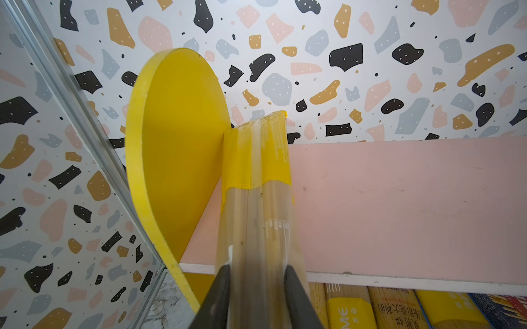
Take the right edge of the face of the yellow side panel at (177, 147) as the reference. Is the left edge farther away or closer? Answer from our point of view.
Closer
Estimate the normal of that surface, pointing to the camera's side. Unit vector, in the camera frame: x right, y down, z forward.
x=0.99, y=-0.02, z=-0.15
